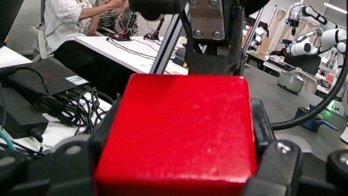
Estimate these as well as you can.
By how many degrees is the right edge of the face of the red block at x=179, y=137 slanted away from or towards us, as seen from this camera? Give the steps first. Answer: Normal (right, down, forward): [-0.04, -0.70, -0.71]
Result: 3 degrees towards us
